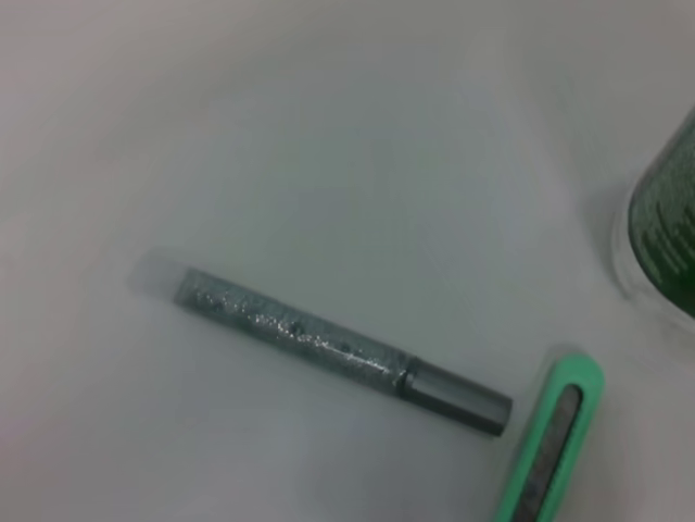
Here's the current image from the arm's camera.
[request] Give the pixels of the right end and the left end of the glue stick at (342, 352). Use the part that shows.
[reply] (507, 421) and (180, 284)
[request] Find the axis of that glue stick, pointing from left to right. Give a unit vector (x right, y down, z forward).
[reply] [0.91, 0.35, -0.24]
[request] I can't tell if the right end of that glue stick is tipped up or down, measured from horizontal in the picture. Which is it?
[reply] down
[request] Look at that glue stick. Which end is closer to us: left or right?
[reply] right
